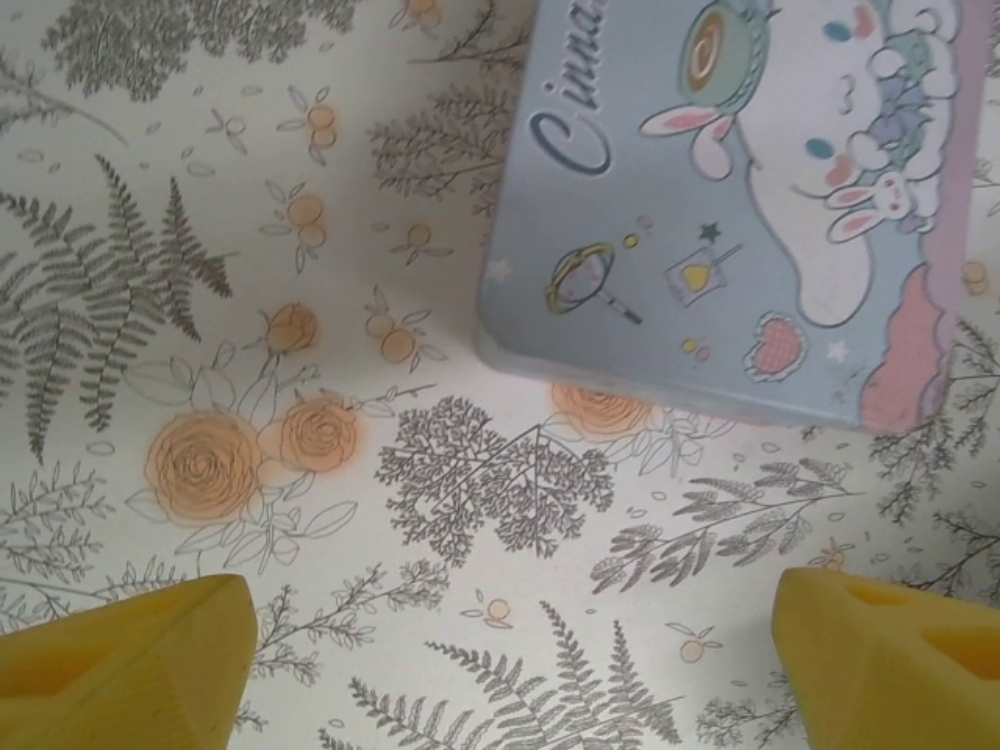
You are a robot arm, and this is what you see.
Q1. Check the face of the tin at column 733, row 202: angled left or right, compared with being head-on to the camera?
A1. Right

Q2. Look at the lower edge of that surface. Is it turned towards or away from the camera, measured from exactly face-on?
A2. Towards

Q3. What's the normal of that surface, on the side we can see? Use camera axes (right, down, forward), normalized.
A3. [0.08, -0.09, -0.99]

